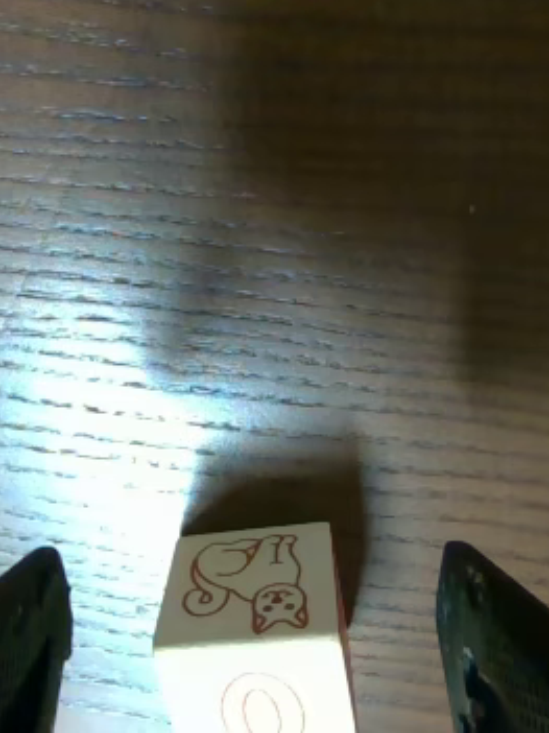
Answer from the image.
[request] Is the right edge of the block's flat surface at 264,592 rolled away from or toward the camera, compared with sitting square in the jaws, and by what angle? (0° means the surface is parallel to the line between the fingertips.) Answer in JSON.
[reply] {"direction": "toward", "degrees": 9}
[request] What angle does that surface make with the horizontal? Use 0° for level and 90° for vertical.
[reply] 89°
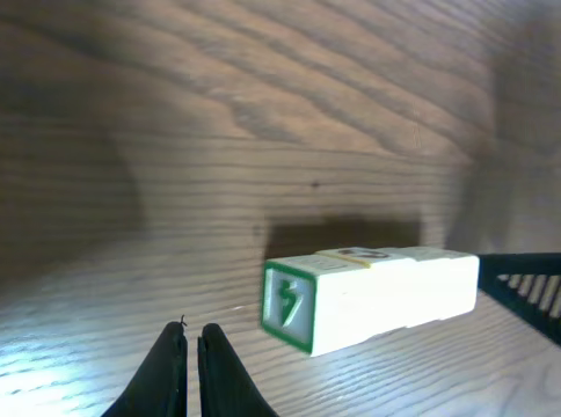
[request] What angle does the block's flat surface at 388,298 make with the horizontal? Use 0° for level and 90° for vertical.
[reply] 1°
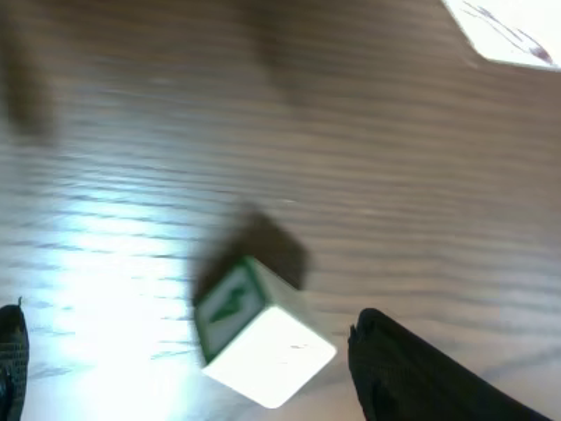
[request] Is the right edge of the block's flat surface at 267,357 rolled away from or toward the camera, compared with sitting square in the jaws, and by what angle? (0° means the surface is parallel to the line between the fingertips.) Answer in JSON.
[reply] {"direction": "away", "degrees": 7}
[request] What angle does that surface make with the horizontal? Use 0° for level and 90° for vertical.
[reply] 4°
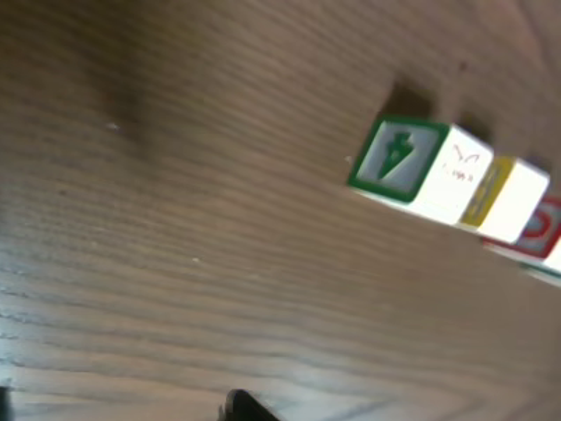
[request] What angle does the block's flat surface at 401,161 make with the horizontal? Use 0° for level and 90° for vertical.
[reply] 90°
